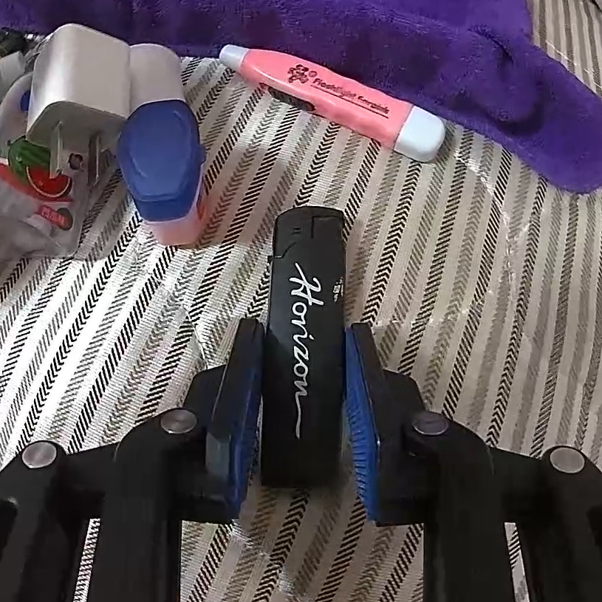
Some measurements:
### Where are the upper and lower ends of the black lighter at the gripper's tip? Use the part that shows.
(307, 206) and (298, 489)

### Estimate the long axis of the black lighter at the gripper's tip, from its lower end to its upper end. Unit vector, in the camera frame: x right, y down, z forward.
x=0.03, y=-0.97, z=0.22

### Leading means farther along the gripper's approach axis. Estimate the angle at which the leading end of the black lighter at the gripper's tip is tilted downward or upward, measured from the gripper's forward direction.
52 deg up

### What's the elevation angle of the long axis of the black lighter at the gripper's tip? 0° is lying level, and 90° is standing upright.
4 deg

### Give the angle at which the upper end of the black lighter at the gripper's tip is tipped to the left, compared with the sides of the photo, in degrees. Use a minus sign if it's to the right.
-2

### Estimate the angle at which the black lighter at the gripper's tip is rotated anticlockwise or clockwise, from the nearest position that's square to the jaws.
2 deg clockwise

